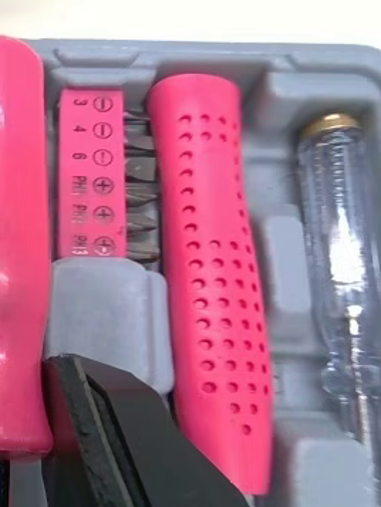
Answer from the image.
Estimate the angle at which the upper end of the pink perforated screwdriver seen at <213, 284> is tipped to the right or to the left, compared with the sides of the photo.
left by 7°
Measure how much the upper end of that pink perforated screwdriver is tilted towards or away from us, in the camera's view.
away by 19°
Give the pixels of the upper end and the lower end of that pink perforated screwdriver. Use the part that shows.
<187, 71> and <237, 494>
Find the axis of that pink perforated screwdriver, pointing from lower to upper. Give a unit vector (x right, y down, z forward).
x=-0.12, y=-0.93, z=0.35
